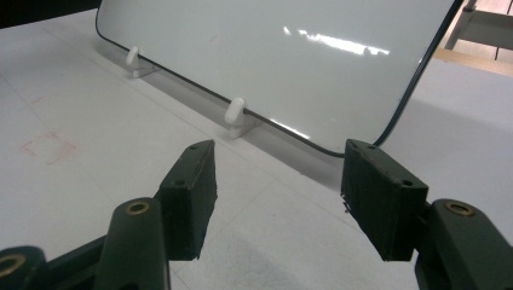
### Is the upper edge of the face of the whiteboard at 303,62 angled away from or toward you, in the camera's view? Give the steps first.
Normal (right, down, forward): [-0.50, -0.08, -0.86]
Result: Away

